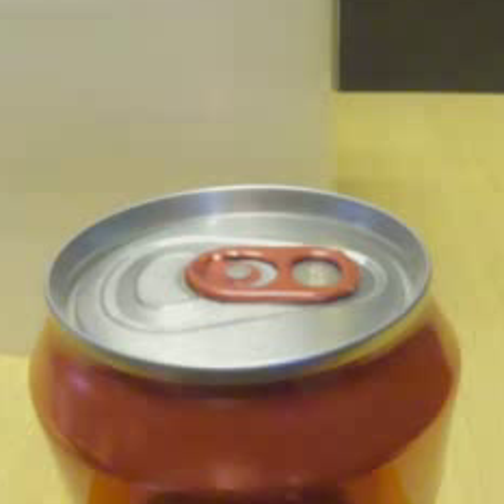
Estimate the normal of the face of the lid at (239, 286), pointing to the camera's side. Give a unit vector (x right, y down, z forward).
(-0.02, -0.82, -0.57)
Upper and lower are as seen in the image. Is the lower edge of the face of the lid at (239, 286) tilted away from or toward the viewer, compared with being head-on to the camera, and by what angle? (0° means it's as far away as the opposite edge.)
Toward the viewer by 52 degrees.
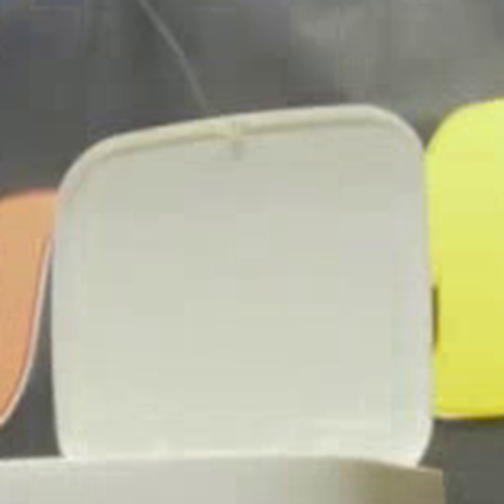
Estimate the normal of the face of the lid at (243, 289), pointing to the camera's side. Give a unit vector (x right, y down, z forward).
(-0.36, -0.15, -0.92)
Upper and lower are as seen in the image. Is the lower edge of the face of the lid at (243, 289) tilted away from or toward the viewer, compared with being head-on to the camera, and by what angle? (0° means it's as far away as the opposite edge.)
Toward the viewer by 7 degrees.
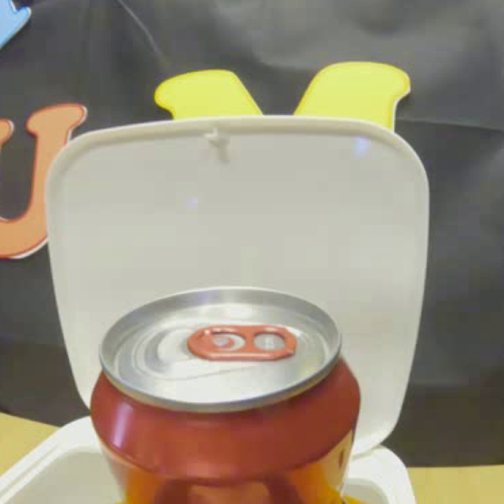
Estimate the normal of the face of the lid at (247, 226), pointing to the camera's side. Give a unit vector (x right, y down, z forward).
(-0.17, 0.20, -0.97)
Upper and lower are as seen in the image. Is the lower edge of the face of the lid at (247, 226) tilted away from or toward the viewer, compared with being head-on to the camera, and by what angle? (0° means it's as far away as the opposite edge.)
Away from the viewer by 8 degrees.
